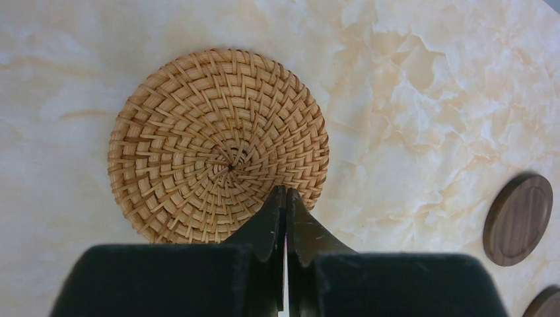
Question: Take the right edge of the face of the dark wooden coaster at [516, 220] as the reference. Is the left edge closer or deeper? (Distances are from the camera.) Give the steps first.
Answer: Normal (right, down, forward): x=0.38, y=0.22, z=-0.90
Result: closer

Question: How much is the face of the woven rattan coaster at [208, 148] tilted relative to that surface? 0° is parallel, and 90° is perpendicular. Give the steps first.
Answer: Normal (right, down, forward): x=0.41, y=0.22, z=-0.88
Other normal: x=0.38, y=0.22, z=-0.90
Result: 2°

